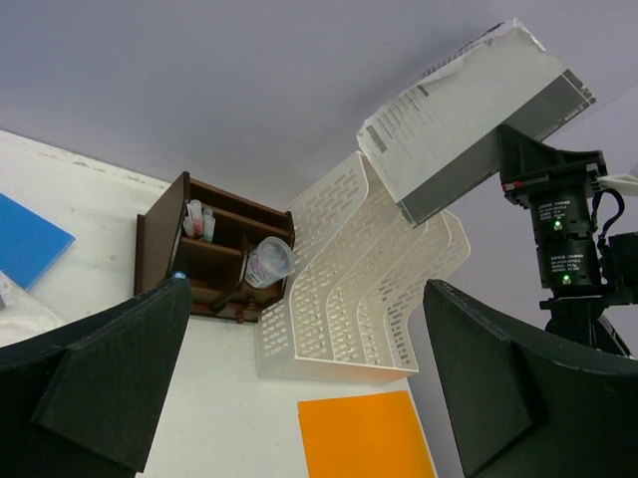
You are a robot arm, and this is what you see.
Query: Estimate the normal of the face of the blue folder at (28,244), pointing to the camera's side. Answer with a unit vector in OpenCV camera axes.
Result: [0.62, -0.50, -0.60]
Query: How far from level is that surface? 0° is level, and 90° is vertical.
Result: 5 degrees
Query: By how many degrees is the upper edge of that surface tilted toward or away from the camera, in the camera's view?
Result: away by 29 degrees
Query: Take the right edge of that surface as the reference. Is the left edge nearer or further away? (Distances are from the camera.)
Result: nearer
